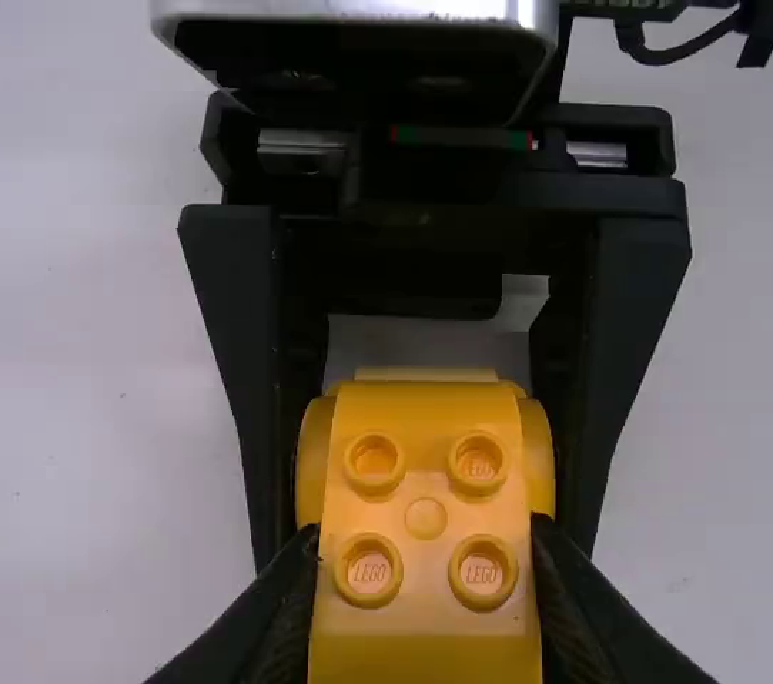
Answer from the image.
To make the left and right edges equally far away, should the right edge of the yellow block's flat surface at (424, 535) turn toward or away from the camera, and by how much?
Turn it away from the camera by 2 degrees.
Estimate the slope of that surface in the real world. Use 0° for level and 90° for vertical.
2 degrees.
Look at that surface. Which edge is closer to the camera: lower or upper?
The lower edge.
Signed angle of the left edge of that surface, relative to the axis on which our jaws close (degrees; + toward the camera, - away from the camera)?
-1
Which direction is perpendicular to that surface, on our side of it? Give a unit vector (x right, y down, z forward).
[-0.08, -0.56, -0.82]
